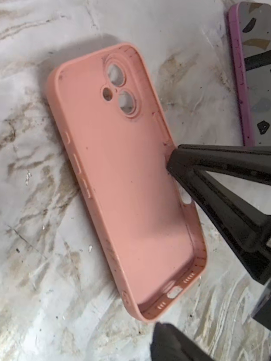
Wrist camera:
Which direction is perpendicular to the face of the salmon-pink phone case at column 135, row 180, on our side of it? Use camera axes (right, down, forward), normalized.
x=0.75, y=-0.02, z=-0.67
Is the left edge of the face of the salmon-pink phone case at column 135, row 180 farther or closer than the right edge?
closer
